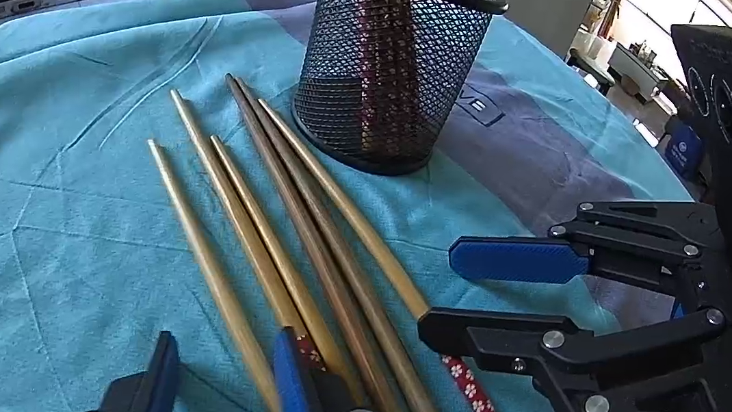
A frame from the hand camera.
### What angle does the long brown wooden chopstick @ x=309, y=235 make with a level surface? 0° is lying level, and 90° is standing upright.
1°.

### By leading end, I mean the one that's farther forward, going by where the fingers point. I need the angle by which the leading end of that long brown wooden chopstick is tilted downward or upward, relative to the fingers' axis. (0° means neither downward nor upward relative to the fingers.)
37° up.

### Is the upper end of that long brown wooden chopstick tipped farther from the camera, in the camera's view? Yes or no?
Yes.

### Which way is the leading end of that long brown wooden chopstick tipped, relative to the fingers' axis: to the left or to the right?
Left.

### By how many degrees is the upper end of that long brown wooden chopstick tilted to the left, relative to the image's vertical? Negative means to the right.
26

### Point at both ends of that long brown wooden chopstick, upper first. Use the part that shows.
x=226, y=75 and x=383, y=397

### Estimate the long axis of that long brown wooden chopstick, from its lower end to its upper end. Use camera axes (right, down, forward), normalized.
x=-0.45, y=-0.73, z=0.51

